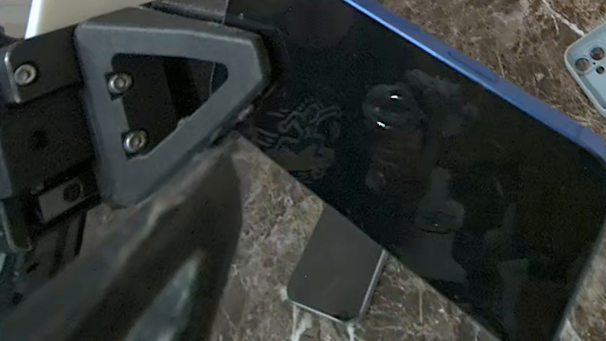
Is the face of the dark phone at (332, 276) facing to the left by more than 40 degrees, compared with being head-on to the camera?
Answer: no
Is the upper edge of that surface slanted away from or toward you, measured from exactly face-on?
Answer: away from me
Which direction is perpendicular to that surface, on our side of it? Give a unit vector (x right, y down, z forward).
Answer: (-0.45, -0.49, -0.75)
